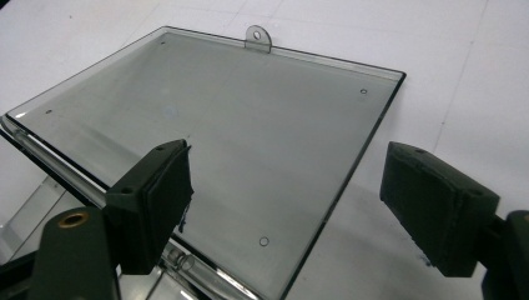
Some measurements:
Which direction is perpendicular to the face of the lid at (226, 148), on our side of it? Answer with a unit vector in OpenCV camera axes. x=-0.27, y=-0.45, z=-0.85
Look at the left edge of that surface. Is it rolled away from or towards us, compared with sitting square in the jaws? Away.
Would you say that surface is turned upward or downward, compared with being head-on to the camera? Up.
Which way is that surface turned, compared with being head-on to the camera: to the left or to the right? Left.
